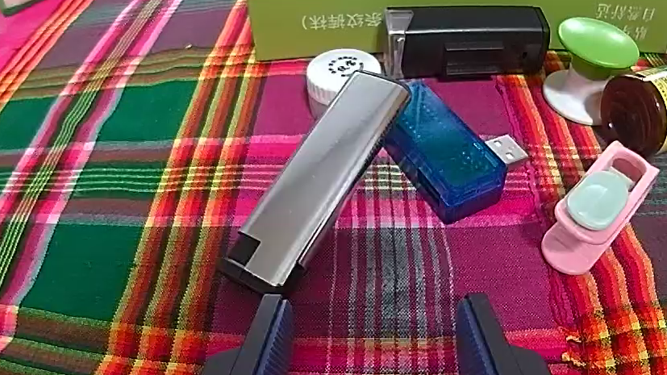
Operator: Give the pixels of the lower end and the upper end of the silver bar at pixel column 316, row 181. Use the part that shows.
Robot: column 249, row 292 and column 386, row 72
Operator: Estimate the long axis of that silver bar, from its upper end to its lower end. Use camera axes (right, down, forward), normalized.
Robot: x=-0.48, y=0.79, z=-0.38
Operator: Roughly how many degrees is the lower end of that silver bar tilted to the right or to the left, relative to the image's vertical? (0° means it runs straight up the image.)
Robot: 32° to the left
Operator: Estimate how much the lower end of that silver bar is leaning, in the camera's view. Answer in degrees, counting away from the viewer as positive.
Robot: -23
